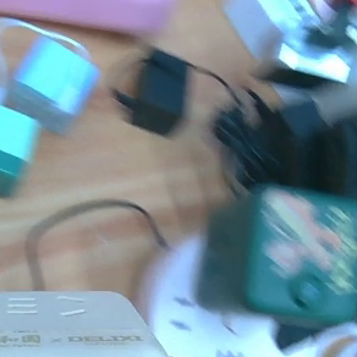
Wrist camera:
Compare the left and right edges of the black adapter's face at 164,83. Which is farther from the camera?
the right edge
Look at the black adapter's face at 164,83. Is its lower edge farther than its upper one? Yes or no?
no
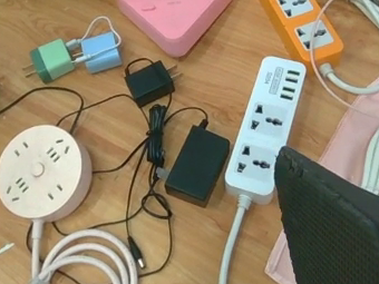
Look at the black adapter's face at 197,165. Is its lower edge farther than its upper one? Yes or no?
no
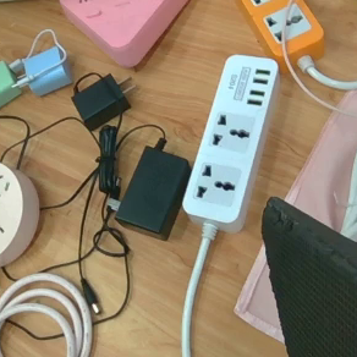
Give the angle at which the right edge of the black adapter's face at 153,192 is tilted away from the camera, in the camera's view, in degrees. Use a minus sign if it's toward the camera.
-12
